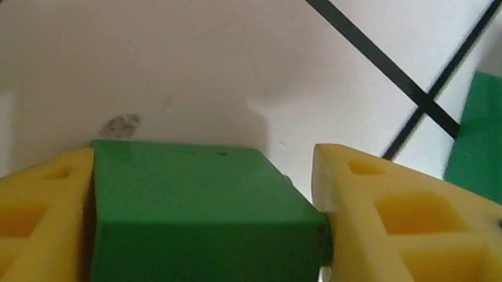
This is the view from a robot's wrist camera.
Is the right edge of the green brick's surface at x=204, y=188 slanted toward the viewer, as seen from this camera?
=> no
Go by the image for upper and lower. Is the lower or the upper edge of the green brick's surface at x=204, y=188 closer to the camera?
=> lower
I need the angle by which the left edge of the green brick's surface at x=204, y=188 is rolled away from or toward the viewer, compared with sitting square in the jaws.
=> toward by 7°
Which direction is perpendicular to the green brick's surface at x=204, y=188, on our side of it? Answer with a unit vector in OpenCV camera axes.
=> [0.15, -0.94, -0.30]
